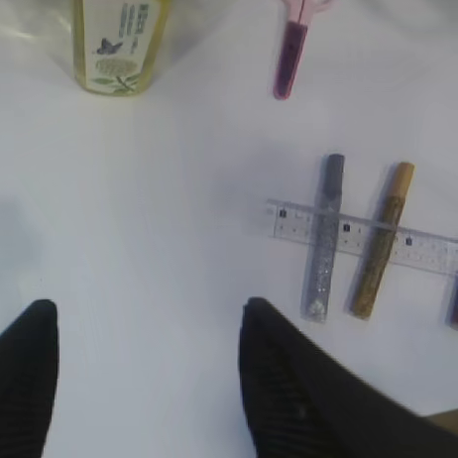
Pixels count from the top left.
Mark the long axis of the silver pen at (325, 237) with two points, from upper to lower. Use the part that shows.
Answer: (337, 154) and (314, 320)
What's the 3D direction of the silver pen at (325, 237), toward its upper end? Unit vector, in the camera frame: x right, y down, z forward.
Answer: (0.19, -0.95, 0.24)
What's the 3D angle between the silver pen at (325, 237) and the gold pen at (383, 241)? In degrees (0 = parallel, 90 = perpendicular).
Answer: 11°
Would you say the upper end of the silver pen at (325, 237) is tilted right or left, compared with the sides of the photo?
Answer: right
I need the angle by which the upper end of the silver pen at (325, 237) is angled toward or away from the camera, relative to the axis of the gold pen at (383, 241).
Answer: toward by 3°
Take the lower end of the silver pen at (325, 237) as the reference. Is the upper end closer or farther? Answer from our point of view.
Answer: farther
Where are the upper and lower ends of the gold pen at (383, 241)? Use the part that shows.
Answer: (408, 162) and (358, 317)
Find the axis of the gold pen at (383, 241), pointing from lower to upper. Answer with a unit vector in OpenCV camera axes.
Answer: (0.36, -0.90, 0.26)
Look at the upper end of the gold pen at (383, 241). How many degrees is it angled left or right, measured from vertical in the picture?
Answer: right by 18°
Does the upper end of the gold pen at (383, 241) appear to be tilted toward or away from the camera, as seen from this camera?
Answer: away
